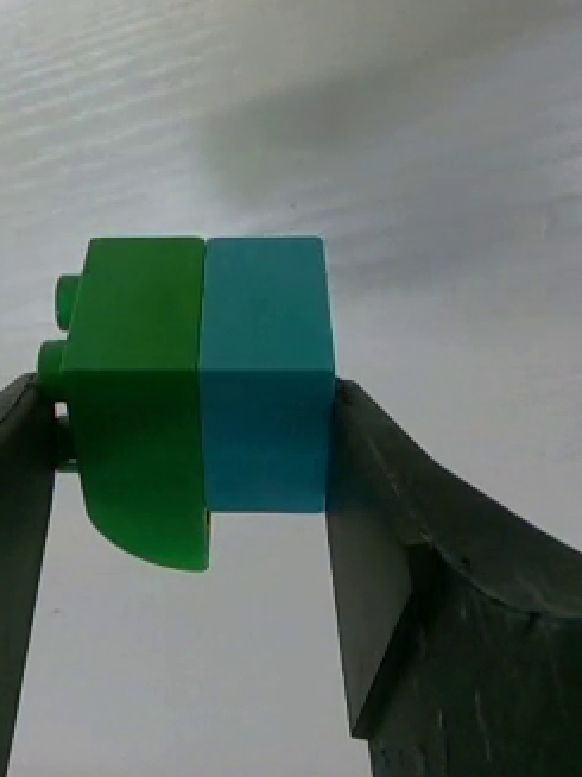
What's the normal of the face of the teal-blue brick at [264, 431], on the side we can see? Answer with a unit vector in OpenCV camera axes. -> (0.01, 0.64, -0.77)
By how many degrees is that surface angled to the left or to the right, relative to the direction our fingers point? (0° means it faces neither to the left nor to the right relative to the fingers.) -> left by 2 degrees
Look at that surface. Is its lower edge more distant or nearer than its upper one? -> more distant
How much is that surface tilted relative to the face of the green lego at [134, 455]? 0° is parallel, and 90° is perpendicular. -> 1 degree
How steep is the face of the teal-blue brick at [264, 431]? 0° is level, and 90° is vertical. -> 6 degrees
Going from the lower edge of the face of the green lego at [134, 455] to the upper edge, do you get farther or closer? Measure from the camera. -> closer
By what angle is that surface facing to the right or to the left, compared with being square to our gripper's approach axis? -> left by 3 degrees
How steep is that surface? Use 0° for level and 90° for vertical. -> 6 degrees
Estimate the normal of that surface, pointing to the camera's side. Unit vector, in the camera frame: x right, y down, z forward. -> (-0.01, 0.65, -0.76)
